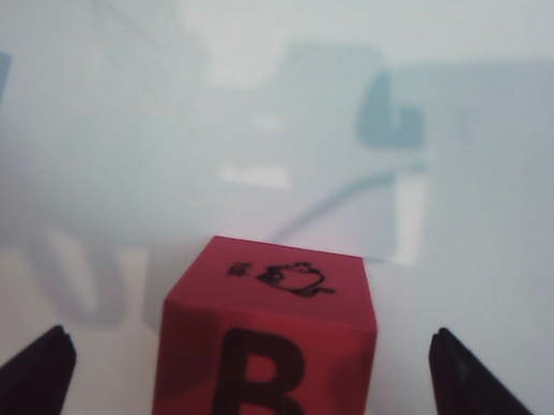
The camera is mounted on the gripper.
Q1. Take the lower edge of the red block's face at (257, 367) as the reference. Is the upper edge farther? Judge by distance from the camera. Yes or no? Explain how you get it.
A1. Normal (right, down, forward): [-0.10, 0.22, -0.97]
Result: no

